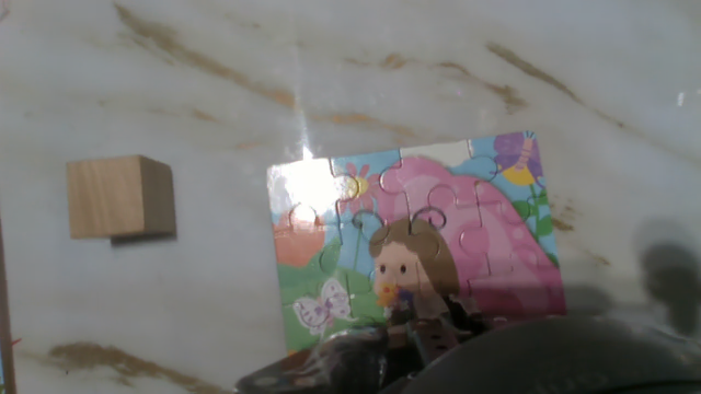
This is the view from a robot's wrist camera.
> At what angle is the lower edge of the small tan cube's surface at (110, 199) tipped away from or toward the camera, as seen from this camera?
toward by 4 degrees
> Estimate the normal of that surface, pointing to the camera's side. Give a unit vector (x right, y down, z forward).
(-0.03, -0.07, -1.00)
